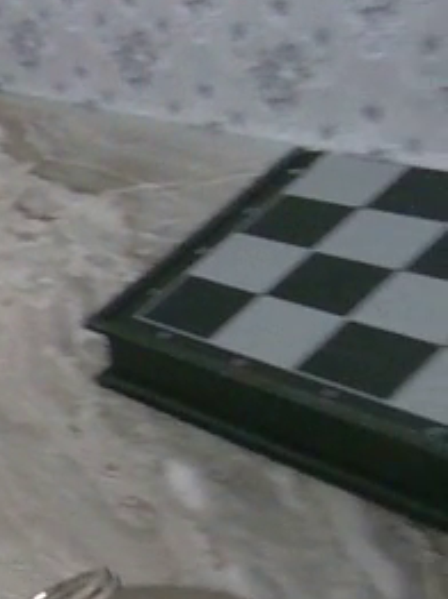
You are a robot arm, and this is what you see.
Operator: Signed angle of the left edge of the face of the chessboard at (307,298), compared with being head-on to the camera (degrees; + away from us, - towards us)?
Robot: 2
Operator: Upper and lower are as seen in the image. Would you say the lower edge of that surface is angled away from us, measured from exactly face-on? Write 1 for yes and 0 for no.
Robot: 0
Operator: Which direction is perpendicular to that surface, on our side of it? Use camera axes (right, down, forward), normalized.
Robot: [-0.07, -0.79, -0.62]
